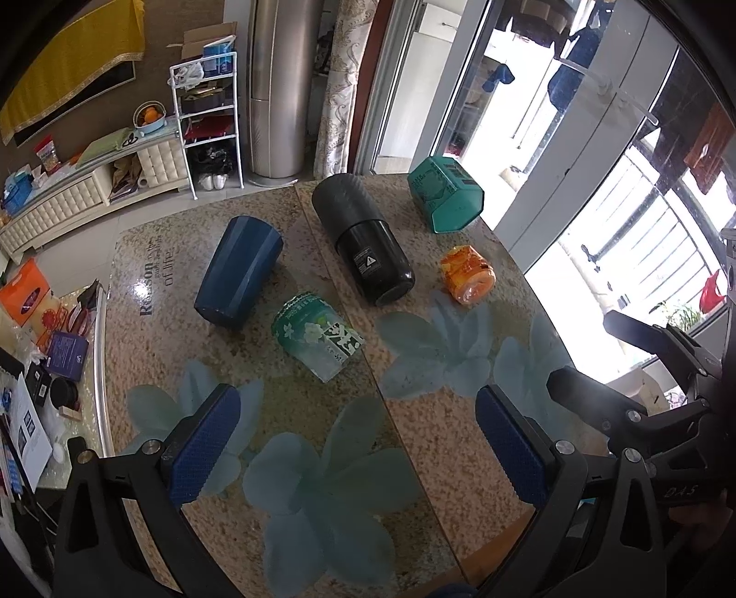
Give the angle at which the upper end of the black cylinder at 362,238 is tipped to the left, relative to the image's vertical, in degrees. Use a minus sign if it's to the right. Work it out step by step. Ends: upper 327,177; lower 396,300
Result: 29
